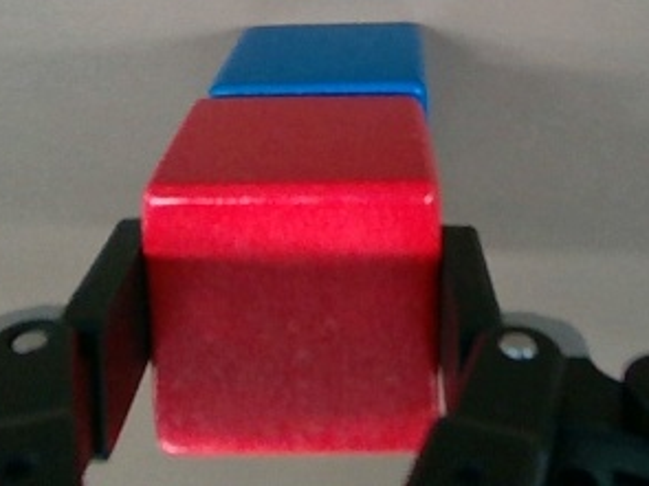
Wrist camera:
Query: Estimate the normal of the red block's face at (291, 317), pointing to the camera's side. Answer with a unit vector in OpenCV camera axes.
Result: [-0.05, 0.43, -0.90]
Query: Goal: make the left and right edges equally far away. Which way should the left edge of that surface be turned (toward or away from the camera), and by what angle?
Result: turn it toward the camera by 5 degrees
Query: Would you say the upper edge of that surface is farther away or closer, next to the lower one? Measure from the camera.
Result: closer
